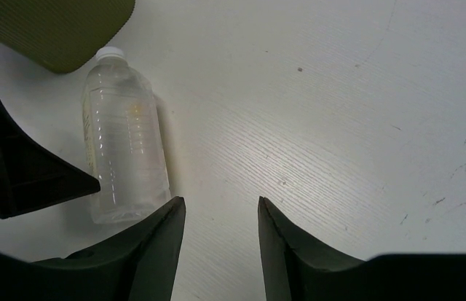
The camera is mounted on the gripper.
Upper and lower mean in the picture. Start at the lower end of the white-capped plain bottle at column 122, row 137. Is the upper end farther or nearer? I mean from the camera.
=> Farther.
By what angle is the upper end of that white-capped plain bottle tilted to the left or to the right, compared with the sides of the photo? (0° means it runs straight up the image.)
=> 8 degrees to the left.
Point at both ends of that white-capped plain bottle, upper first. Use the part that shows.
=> column 109, row 47 and column 135, row 220
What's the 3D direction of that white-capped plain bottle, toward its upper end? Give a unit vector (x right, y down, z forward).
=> (-0.24, -0.90, 0.35)
